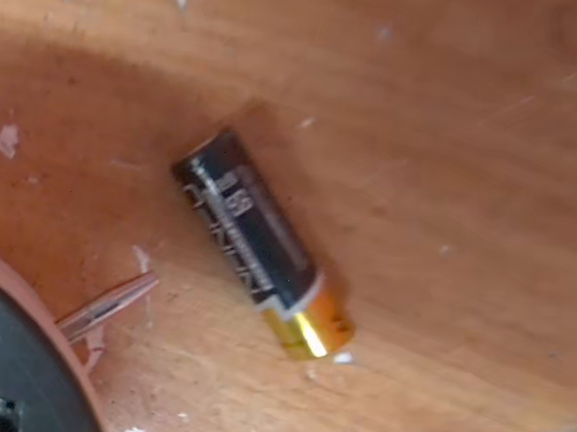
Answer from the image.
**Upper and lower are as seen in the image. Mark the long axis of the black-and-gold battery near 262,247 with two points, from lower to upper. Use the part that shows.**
330,354 and 198,147

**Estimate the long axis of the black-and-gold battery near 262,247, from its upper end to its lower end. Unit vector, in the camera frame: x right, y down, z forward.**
(0.50, 0.83, 0.24)

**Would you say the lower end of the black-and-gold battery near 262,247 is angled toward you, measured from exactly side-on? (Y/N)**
N

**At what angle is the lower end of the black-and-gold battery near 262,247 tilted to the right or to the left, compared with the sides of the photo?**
To the right by 33 degrees.

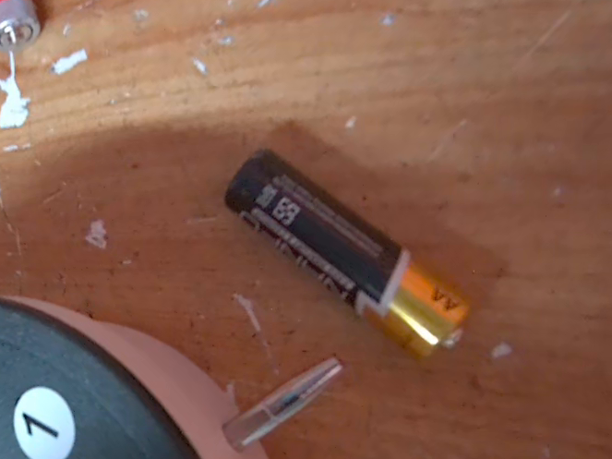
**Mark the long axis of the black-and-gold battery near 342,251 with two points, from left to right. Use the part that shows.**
240,168 and 455,342

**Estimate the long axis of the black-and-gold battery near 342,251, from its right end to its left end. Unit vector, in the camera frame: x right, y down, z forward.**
(-0.76, -0.62, 0.20)

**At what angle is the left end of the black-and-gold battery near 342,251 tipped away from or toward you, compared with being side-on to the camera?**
Away from me by 9 degrees.

